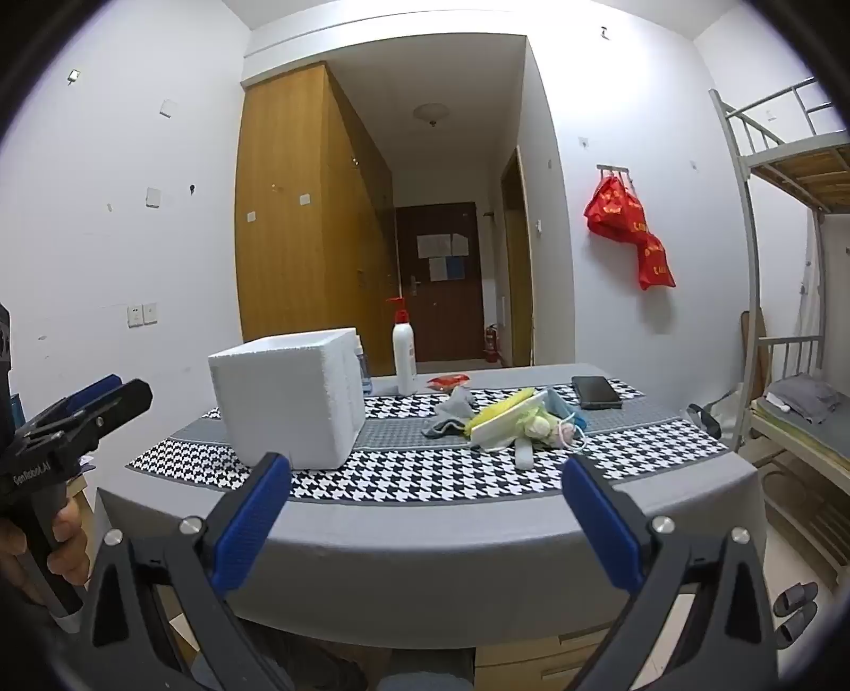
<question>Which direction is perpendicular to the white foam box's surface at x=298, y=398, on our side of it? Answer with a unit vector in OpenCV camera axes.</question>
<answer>[-0.03, 0.16, -0.99]</answer>
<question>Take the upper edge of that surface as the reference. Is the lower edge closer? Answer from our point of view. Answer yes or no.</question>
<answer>no</answer>
